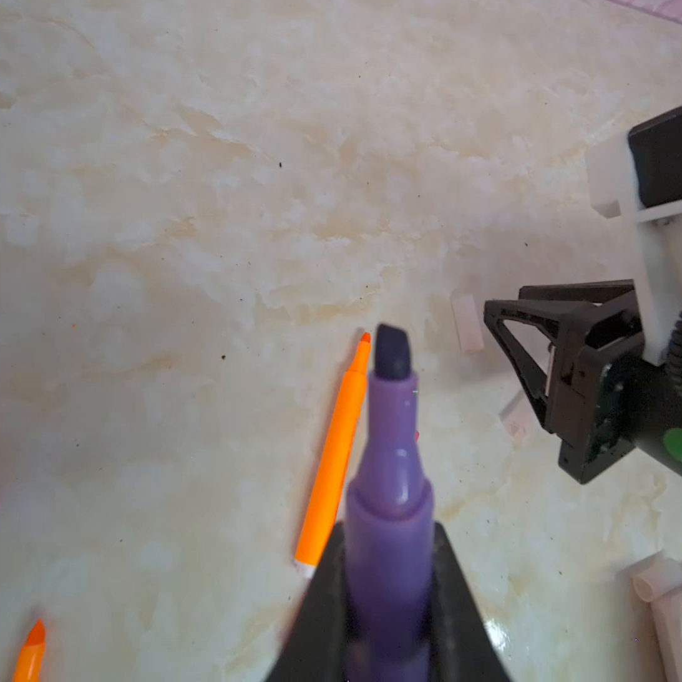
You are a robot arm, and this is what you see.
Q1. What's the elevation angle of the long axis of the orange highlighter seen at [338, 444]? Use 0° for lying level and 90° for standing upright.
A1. 2°.

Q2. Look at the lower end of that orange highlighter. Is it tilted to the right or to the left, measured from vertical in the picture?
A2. To the left.

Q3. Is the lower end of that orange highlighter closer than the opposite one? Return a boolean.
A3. True

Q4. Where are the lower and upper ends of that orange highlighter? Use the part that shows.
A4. [304, 575] and [367, 333]

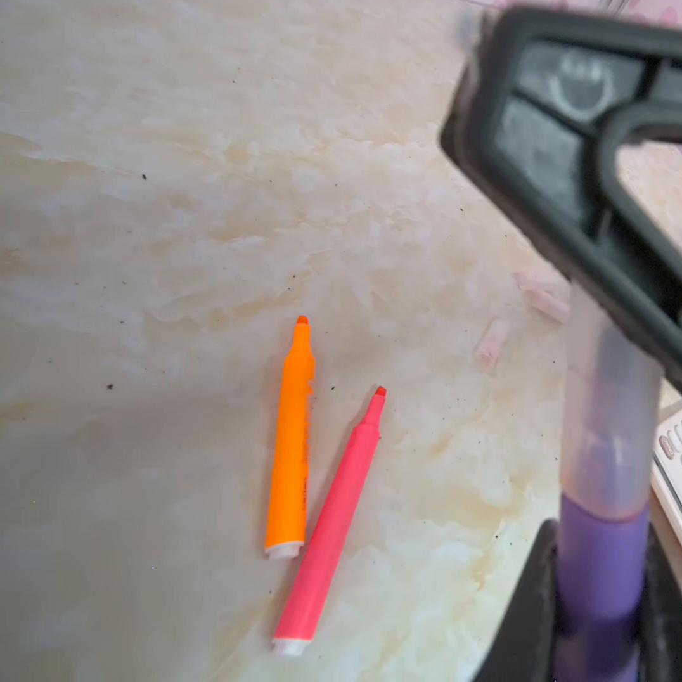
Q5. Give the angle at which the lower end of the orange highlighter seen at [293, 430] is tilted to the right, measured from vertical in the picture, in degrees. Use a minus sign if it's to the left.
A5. -4

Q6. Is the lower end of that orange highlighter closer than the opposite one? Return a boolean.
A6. True

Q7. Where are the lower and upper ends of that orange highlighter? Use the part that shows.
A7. [283, 559] and [302, 315]

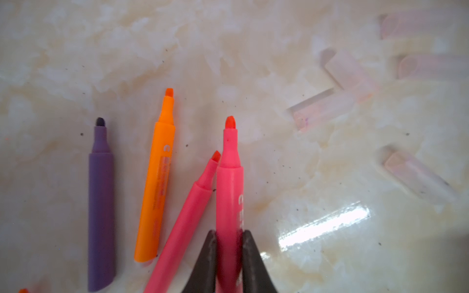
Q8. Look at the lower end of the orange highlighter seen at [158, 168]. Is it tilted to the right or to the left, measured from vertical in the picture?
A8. To the left.

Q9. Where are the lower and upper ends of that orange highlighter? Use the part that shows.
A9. [144, 262] and [170, 88]

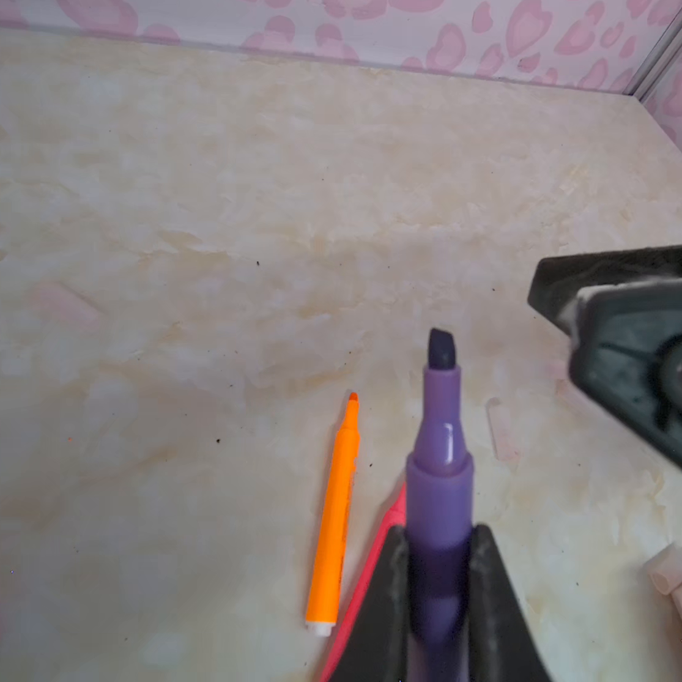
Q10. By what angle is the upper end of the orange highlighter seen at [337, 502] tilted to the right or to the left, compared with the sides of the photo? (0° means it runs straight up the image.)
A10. To the right by 8°.

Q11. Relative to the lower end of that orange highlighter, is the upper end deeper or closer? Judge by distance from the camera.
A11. Deeper.

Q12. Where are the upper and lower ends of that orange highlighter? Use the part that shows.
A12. [353, 392] and [318, 636]

